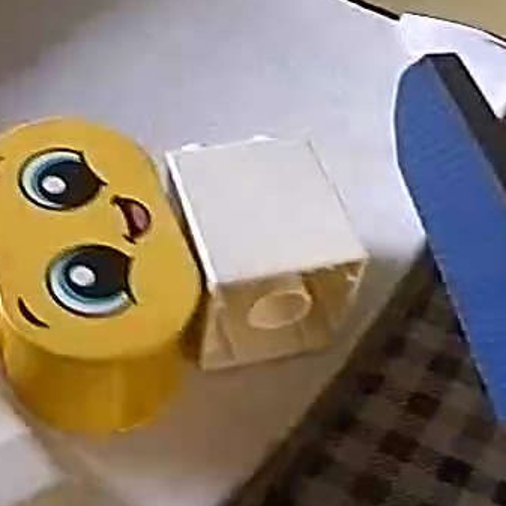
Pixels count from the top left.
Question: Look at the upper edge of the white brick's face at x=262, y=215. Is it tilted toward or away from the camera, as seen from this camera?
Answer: away from the camera

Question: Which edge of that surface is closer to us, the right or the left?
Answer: the left edge

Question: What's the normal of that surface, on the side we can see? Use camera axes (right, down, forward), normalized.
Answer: (0.11, -0.65, -0.75)

